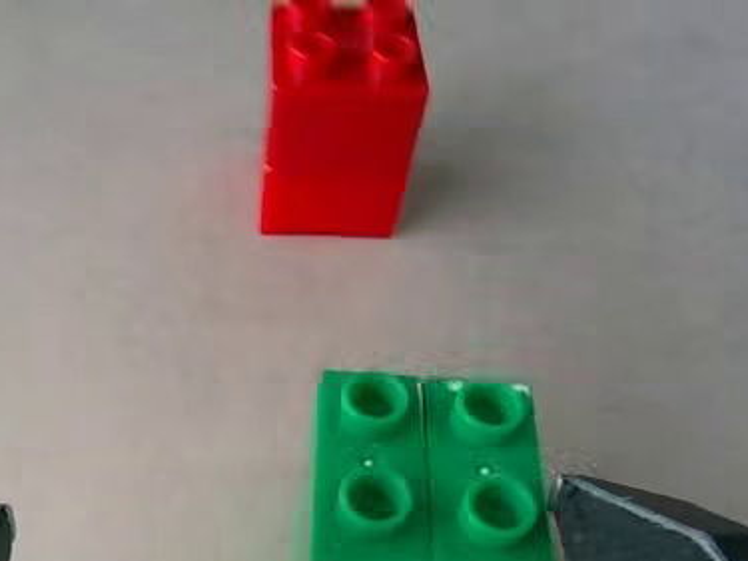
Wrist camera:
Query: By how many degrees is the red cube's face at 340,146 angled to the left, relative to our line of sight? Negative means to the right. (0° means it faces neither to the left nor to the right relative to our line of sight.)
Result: -5
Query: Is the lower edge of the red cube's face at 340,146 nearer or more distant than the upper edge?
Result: More distant.
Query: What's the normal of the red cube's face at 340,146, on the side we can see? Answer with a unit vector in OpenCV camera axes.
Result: x=0.10, y=0.58, z=-0.81
